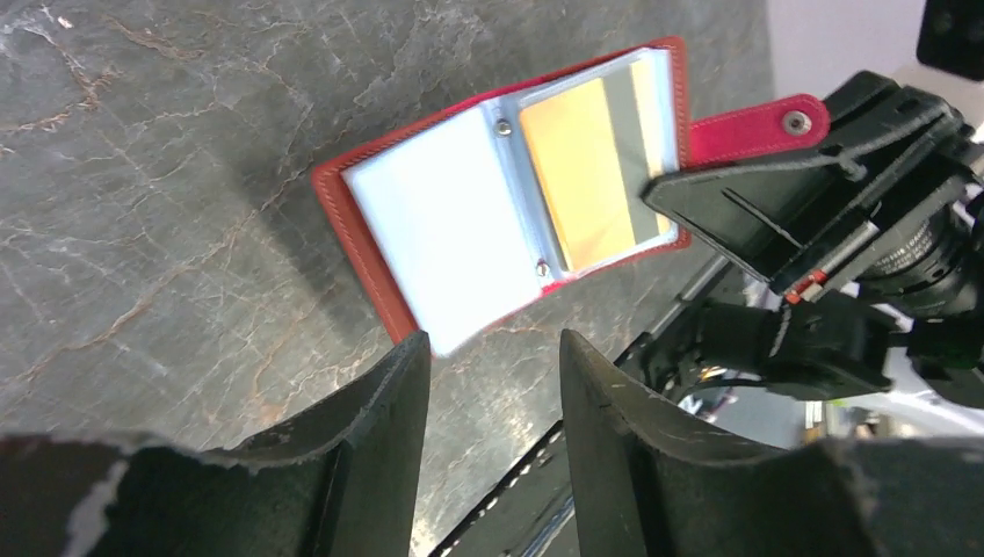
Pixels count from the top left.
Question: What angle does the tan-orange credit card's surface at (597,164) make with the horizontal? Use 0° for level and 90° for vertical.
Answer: 37 degrees

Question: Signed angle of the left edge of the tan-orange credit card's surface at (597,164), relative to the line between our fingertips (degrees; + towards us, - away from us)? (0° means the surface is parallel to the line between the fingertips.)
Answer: 13

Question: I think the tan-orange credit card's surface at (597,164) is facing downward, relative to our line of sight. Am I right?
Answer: yes

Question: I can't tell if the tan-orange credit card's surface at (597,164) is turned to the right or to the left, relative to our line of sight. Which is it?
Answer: right

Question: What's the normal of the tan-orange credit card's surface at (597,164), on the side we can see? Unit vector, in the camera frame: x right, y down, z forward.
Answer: [0.22, 0.54, -0.82]

